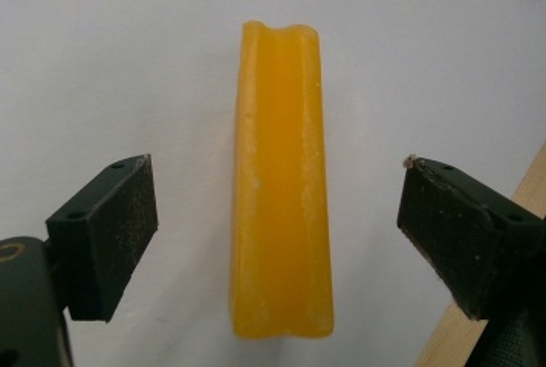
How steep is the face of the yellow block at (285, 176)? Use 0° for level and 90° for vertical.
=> 2°.
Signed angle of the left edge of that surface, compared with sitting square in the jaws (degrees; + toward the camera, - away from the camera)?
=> 4
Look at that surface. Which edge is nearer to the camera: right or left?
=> The left edge.
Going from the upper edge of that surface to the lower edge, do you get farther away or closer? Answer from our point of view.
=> Closer.
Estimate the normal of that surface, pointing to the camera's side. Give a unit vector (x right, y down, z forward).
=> x=0.12, y=-0.26, z=-0.96
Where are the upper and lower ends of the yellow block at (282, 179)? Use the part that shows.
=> (281, 20) and (283, 337)
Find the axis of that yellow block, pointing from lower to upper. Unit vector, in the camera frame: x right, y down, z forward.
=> x=0.00, y=-0.97, z=0.26
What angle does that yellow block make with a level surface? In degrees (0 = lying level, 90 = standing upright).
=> 1°.
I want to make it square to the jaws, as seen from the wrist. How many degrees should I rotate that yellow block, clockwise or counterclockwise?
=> Turn it counterclockwise by 1°.
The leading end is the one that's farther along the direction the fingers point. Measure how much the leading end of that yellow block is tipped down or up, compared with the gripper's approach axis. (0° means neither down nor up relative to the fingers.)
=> Up by 58°.
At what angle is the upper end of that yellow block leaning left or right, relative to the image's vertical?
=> 0°.
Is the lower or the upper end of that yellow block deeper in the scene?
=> The upper end.
